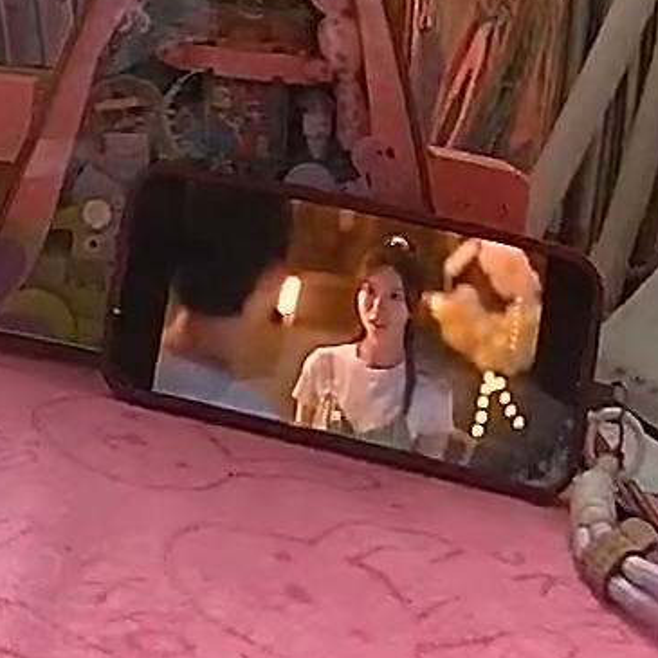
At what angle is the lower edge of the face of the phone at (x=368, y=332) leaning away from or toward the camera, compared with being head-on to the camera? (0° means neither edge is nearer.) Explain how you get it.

Normal (right, down, forward): x=-0.02, y=-0.16, z=-0.99
Result: toward by 9 degrees

